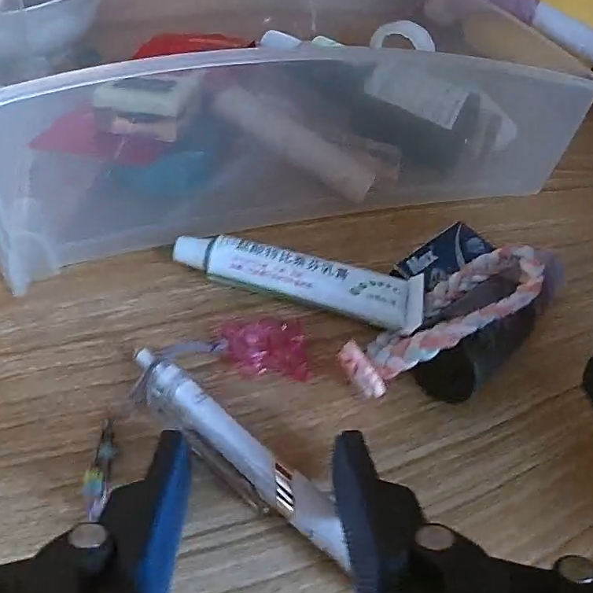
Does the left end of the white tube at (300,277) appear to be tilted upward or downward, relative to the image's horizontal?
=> Upward.
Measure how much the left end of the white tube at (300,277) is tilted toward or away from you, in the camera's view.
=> 1° away from me.
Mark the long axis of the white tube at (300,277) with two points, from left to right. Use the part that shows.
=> (175,243) and (424,313)
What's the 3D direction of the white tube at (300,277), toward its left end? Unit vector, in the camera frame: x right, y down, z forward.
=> (-0.96, -0.27, 0.01)
